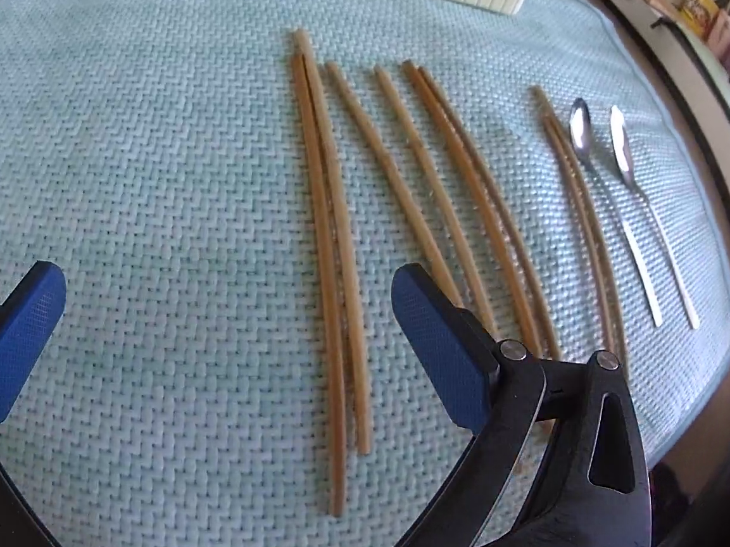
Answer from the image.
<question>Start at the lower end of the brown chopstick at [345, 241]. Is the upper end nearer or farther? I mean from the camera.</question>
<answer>Farther</answer>
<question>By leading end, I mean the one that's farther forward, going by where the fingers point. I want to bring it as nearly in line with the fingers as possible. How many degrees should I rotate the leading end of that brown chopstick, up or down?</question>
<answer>Turn it down by 39°</answer>
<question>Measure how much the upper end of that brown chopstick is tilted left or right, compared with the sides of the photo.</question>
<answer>Left by 8°</answer>
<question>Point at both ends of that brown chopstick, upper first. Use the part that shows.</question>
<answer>[302, 29] and [364, 454]</answer>
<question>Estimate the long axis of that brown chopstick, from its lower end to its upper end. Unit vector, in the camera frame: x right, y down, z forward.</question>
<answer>(-0.16, -0.95, 0.27)</answer>
